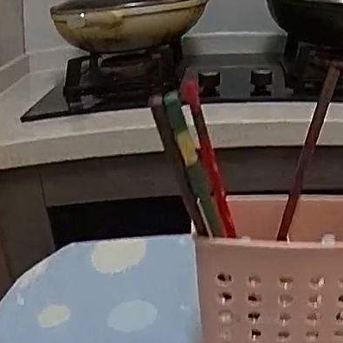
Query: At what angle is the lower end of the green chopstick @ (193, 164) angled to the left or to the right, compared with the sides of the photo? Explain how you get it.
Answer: Ends: lower (219, 237); upper (169, 92)
Result: 19° right
